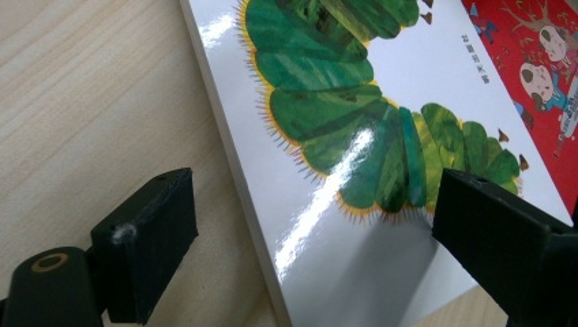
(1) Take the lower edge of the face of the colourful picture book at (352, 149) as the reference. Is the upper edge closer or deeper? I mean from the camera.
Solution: deeper
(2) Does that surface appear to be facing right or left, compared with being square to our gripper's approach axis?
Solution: right
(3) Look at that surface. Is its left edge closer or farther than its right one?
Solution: closer
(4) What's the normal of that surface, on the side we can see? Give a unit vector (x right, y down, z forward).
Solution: (0.29, -0.24, -0.93)
